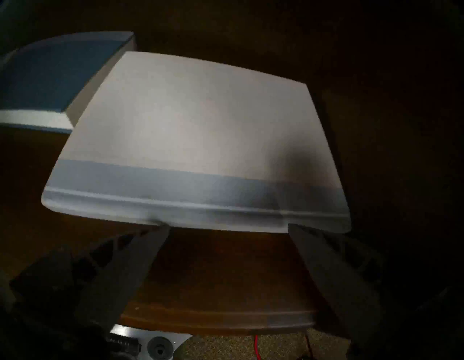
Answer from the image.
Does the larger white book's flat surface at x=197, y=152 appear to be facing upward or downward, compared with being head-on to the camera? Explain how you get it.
Normal (right, down, forward): [0.23, -0.44, -0.87]
Result: up
